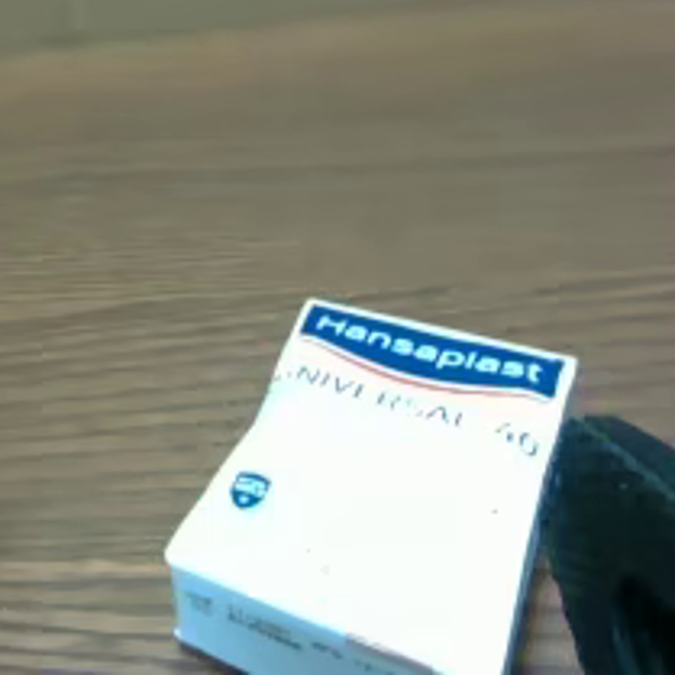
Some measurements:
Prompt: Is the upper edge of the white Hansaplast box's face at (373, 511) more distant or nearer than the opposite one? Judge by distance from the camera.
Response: more distant

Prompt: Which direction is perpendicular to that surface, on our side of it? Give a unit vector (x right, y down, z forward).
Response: x=-0.04, y=-0.71, z=-0.70

